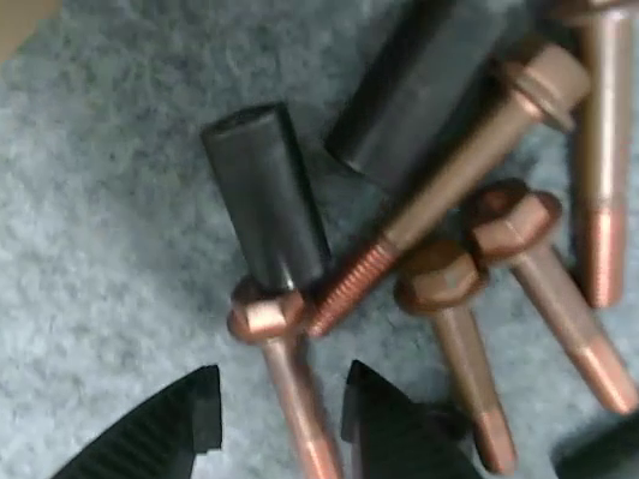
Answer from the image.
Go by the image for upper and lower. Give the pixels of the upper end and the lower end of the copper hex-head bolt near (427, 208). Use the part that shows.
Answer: (573, 56) and (308, 332)
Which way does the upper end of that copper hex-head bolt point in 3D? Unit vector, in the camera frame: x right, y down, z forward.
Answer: (0.63, -0.72, -0.29)
